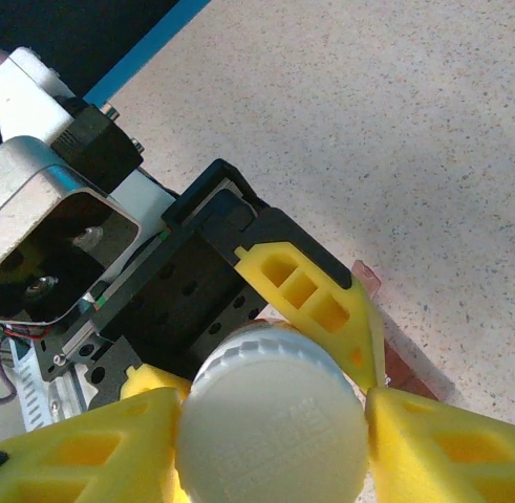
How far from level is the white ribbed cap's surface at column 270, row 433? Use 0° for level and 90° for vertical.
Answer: 29 degrees
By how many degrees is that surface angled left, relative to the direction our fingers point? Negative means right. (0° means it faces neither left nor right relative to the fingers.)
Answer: 0
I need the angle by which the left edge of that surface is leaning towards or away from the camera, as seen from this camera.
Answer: away from the camera by 1 degree
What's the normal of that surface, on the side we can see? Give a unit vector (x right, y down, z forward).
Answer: (-0.04, -0.10, -0.99)
